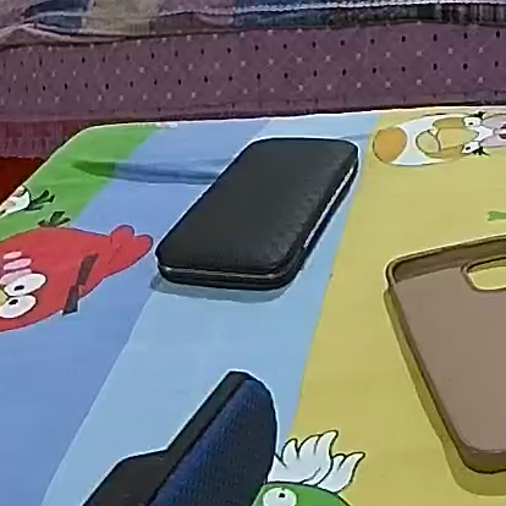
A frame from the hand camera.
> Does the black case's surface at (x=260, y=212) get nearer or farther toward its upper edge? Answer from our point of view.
farther
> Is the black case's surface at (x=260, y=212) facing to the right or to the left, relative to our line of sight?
to the left
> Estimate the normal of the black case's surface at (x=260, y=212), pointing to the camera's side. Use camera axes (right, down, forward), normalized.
x=-0.16, y=-0.84, z=-0.52
